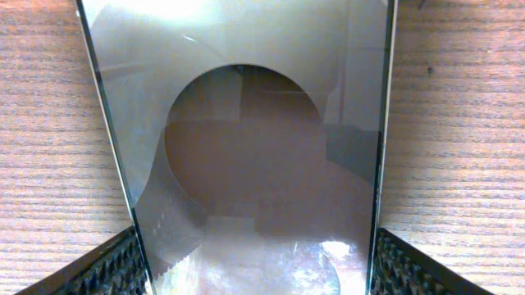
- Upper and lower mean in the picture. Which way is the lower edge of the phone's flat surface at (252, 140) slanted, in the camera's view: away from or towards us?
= away from us
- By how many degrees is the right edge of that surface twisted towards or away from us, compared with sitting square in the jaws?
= towards us by 1 degree
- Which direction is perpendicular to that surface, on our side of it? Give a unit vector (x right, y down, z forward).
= (-0.02, 0.32, -0.95)
